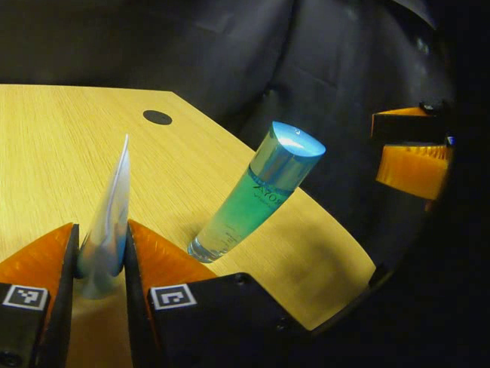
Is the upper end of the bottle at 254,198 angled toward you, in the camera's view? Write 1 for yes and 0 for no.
1
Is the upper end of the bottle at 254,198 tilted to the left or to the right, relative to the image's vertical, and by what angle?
40 degrees right
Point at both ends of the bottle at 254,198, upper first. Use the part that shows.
301,130 and 195,258
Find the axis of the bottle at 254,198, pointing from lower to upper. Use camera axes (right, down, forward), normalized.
x=0.44, y=-0.67, z=-0.59
